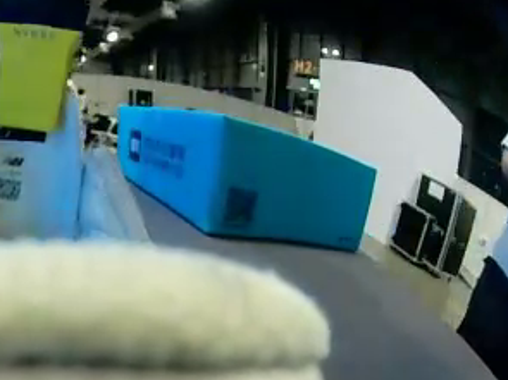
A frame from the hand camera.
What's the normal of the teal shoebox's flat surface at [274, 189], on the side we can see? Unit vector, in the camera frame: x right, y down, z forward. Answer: [0.58, 0.26, -0.77]
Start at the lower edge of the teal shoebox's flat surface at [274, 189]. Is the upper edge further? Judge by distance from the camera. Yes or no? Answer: No
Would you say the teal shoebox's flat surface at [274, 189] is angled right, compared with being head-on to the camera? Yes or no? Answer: Yes
